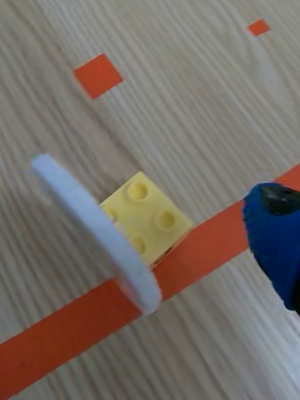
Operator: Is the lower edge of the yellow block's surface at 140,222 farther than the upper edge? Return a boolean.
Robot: False
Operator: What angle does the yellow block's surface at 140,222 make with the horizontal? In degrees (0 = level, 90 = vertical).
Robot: 4 deg.
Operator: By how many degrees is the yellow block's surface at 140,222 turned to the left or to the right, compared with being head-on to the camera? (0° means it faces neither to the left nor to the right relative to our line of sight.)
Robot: To the right by 2 deg.
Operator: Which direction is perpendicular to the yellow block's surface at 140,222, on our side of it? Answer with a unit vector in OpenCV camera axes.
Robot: [0.05, -0.31, -0.95]
